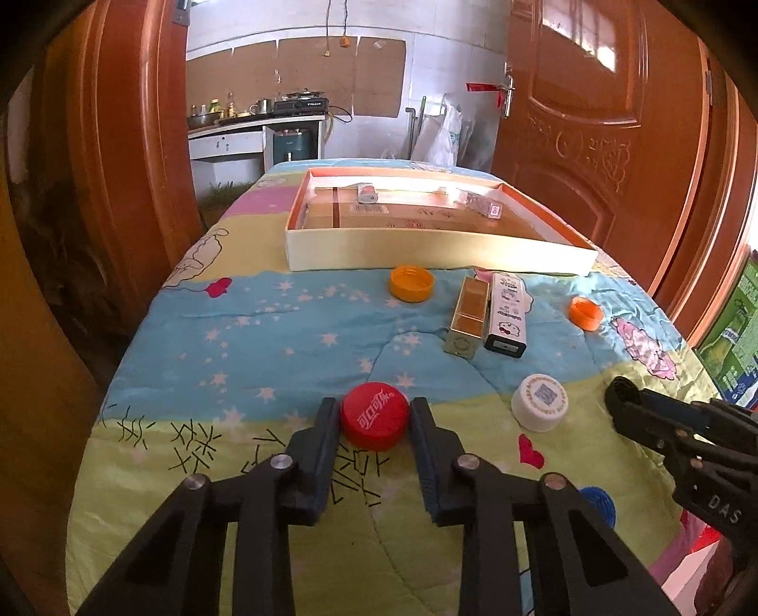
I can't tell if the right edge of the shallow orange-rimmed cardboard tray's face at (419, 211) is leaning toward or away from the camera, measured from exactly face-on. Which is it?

away

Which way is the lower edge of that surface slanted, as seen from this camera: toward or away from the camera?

toward

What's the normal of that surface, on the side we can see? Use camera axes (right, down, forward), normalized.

x=0.07, y=-0.81, z=-0.58

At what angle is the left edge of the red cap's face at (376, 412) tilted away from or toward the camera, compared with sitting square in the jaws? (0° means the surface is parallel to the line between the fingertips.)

toward by 3°

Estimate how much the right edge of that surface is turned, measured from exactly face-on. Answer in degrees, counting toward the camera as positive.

-5

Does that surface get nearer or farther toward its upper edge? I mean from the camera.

farther

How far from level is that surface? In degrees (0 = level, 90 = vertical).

0°

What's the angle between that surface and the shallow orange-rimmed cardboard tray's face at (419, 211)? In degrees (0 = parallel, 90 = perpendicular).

4°

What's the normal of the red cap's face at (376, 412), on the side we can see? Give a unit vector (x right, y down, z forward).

x=0.08, y=-0.77, z=-0.63

